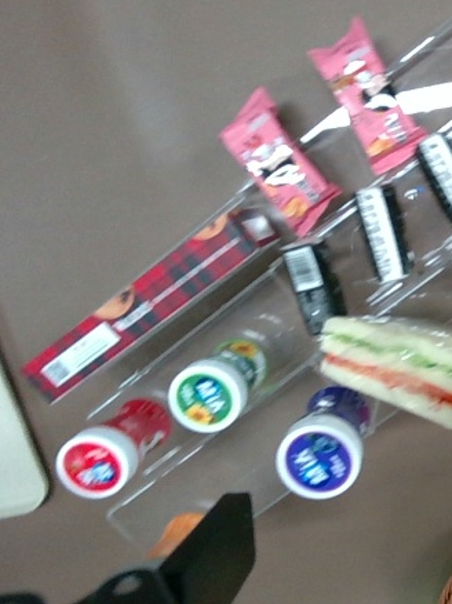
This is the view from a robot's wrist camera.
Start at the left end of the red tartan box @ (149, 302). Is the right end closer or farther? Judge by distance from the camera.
Closer.
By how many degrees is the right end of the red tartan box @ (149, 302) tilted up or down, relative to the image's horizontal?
36° up.
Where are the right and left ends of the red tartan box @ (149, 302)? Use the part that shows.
(247, 230) and (33, 386)
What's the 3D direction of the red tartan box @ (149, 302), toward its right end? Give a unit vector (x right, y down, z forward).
x=0.73, y=-0.56, z=-0.40
